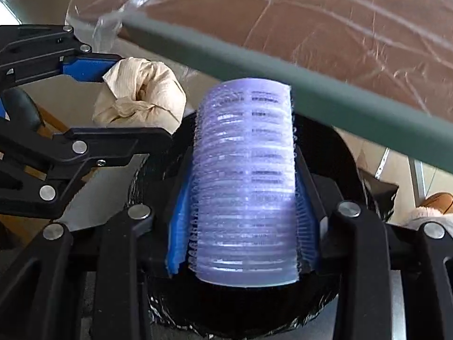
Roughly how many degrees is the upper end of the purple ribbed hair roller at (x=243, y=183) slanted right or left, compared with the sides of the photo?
1° left

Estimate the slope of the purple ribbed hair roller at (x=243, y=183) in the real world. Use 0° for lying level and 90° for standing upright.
3°

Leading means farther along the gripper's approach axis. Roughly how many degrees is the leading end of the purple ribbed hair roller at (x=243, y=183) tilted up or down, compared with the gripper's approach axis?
45° up

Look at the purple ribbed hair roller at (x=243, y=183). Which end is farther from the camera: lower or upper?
Upper

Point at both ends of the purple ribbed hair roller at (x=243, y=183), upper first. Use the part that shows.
(x=241, y=78) and (x=246, y=287)

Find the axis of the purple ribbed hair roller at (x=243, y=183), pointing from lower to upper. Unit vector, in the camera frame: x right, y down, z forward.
x=0.00, y=-0.97, z=0.25

